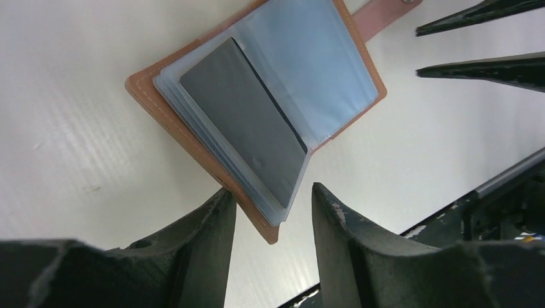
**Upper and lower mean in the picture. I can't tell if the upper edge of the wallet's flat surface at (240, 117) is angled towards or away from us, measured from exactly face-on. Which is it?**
Away.

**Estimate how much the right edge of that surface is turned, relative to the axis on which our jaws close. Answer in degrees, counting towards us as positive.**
-37

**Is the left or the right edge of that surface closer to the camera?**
Left.

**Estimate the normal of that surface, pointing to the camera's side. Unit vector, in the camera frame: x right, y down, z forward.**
x=0.59, y=-0.09, z=-0.80

